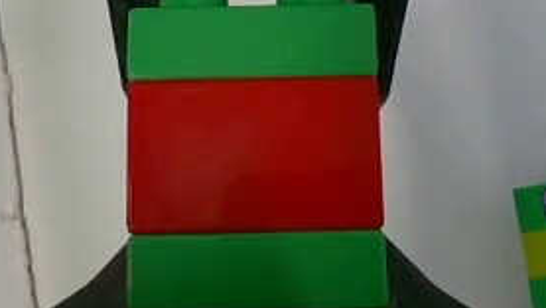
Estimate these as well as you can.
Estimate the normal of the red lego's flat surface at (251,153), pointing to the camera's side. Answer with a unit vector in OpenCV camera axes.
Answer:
[0.01, -0.13, -0.99]
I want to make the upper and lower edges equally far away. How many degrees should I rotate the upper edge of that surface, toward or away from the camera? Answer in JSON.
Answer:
{"turn": "toward", "degrees": 7}
